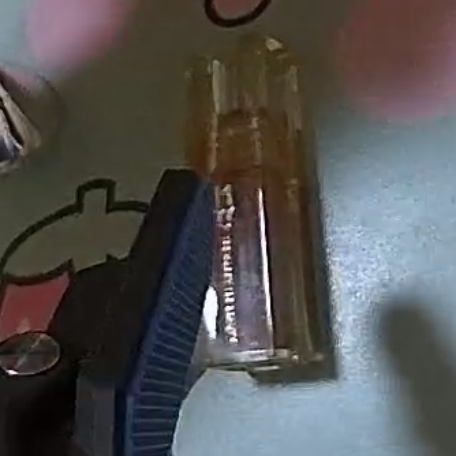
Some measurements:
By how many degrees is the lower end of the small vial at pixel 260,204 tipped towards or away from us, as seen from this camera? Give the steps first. Ends: lower 281,372; upper 242,35
Axis, upper to lower (right, down, forward): x=0.09, y=0.97, z=-0.21
Result: Towards by 14°
